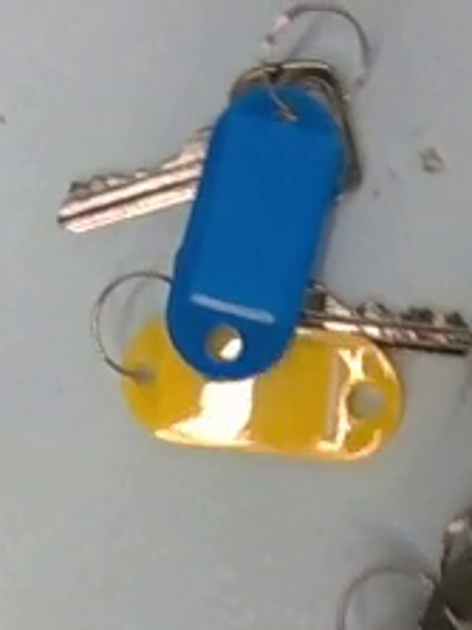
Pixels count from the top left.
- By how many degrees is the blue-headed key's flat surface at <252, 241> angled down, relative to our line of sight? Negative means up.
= -13
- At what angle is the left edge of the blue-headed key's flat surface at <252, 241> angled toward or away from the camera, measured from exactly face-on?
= 7 degrees away from the camera
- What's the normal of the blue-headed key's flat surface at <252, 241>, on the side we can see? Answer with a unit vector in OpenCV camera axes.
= [-0.14, -0.16, -0.98]
